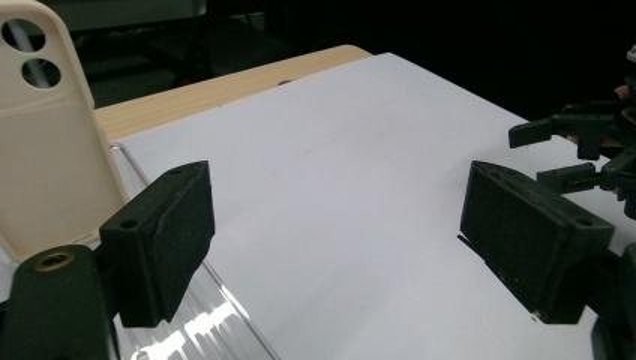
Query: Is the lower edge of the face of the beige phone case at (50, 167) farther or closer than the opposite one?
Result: farther
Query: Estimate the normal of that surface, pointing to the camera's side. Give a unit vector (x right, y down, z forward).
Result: [0.62, 0.54, -0.57]
